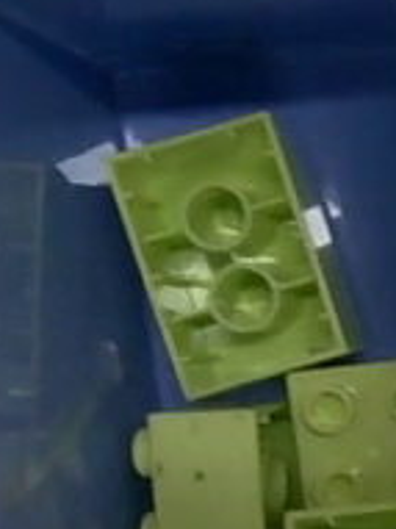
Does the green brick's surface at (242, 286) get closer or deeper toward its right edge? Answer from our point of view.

closer

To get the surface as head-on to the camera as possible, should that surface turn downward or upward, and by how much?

turn it down by 4°

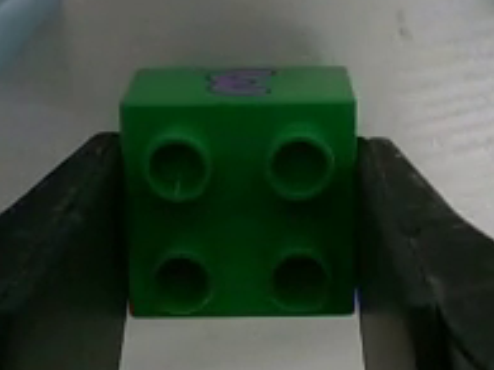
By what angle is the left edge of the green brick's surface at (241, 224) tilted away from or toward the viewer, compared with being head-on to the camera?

0°

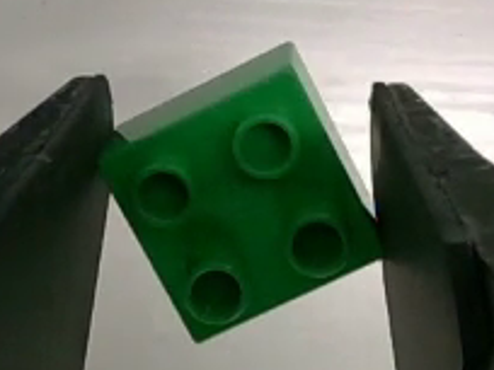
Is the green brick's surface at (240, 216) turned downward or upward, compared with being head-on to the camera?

down

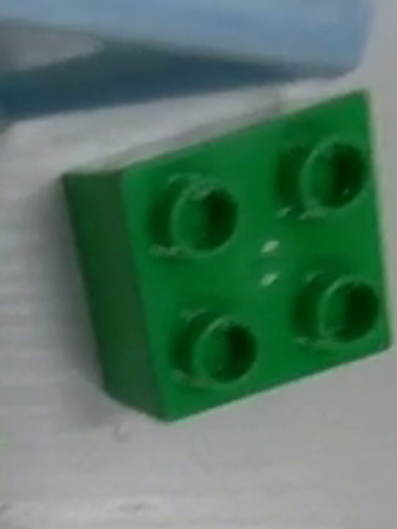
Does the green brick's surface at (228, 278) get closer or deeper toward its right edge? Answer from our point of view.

deeper

